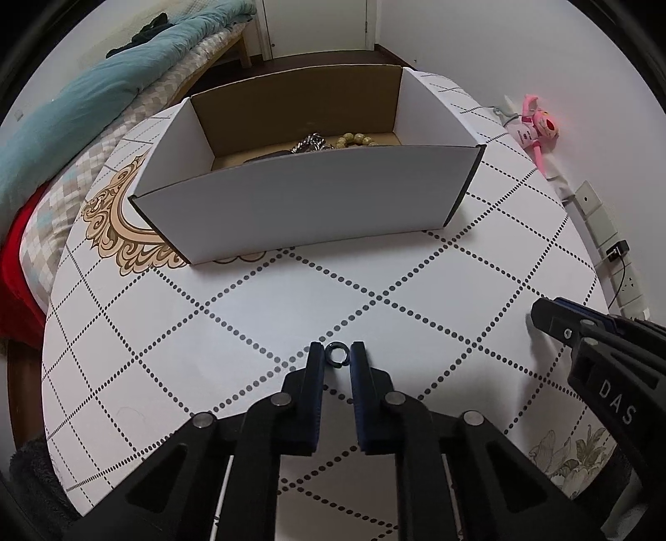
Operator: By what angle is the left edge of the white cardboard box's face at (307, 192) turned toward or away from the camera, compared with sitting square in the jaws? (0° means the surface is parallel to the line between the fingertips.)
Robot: Toward by 8 degrees
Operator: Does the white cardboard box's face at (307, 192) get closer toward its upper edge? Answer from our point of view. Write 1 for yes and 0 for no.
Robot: 1
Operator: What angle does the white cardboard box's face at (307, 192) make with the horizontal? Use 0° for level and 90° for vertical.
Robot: 89 degrees
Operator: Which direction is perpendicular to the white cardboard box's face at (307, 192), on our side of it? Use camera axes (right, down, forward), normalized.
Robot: (0.14, 0.89, -0.43)
